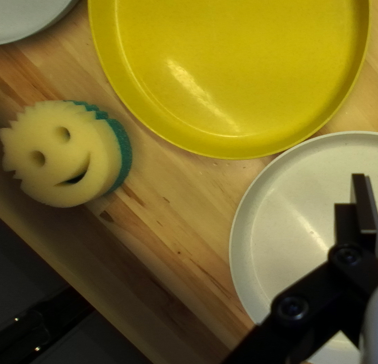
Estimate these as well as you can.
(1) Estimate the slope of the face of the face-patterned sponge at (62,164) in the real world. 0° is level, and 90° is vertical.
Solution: 1 deg
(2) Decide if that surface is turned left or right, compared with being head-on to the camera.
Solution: left
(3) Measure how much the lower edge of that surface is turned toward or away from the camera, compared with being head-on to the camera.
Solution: away by 11 deg
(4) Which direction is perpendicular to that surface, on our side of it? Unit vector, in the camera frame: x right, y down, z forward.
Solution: (-0.39, 0.19, -0.90)
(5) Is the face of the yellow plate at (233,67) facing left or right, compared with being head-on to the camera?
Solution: left
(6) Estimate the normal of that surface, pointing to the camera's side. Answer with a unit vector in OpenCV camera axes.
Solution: (-0.39, 0.17, -0.90)
